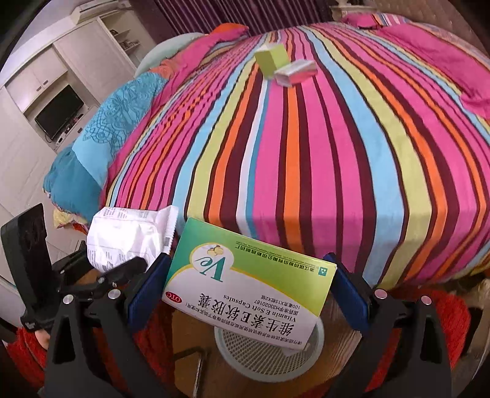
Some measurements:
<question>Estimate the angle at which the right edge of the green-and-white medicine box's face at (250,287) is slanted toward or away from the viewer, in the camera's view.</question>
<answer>toward the viewer by 5°</answer>
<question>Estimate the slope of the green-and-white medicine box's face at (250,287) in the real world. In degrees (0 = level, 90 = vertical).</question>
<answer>20°</answer>
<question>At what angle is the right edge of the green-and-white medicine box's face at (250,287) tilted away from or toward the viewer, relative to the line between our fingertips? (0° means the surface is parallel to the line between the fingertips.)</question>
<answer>toward the viewer by 6°</answer>
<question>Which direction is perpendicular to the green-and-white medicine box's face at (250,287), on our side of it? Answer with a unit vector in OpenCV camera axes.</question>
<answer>x=-0.11, y=-0.38, z=-0.92</answer>
